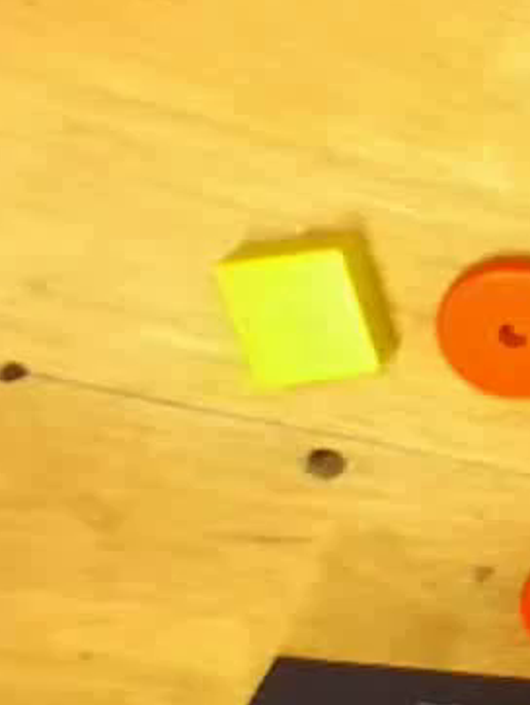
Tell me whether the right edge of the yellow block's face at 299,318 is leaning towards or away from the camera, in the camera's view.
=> towards
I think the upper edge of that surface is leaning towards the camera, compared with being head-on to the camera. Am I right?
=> yes
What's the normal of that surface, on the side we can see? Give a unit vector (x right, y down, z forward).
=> [-0.28, 0.37, -0.89]
